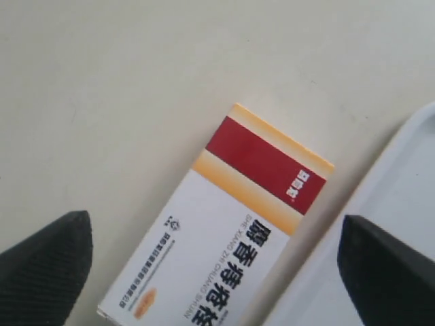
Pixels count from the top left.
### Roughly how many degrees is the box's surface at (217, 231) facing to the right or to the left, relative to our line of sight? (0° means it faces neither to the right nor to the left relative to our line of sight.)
left by 4°

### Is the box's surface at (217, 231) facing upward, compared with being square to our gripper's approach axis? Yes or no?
yes

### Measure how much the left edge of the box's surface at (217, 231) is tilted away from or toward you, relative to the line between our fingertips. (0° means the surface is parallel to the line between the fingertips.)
away by 5°

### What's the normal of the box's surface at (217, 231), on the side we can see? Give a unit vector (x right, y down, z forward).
(-0.08, -0.06, -1.00)

